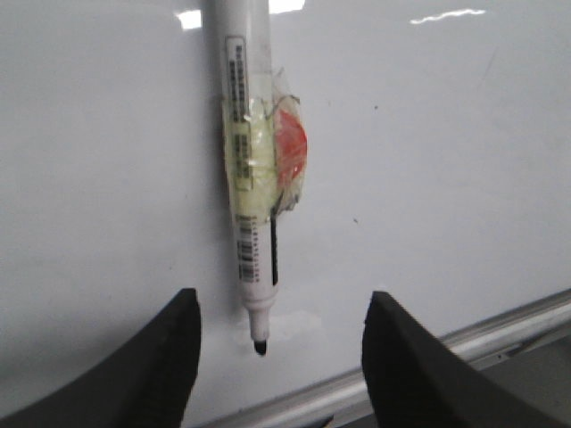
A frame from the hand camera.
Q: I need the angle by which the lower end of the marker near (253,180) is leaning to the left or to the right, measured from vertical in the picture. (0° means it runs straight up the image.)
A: Right by 3 deg
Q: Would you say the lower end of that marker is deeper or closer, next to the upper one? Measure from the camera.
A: Deeper
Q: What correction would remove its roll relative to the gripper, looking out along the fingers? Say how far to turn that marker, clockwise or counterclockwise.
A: Turn it CW by 4 deg
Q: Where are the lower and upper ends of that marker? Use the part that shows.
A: (261,355) and (243,0)
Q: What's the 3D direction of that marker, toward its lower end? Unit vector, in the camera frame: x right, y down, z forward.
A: x=0.03, y=0.94, z=0.35
